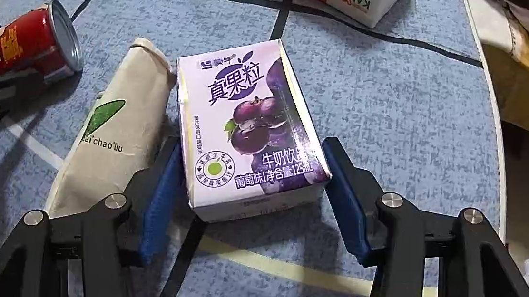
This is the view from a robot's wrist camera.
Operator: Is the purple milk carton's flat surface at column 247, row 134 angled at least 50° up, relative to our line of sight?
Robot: No.
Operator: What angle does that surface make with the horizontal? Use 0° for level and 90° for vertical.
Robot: 4°.
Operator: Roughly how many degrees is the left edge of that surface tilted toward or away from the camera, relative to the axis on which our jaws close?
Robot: Away by 5°.
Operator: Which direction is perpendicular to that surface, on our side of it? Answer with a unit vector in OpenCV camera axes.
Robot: x=-0.04, y=-0.44, z=-0.90
